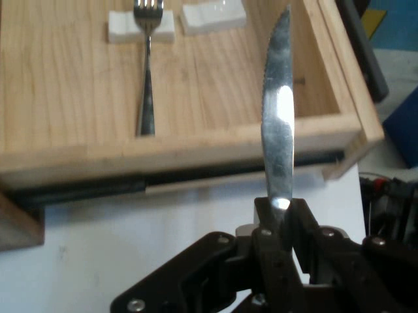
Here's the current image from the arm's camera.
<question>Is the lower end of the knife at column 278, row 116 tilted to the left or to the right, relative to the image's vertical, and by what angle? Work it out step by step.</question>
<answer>Ends: lower column 279, row 221; upper column 278, row 5
Result: 0°</answer>
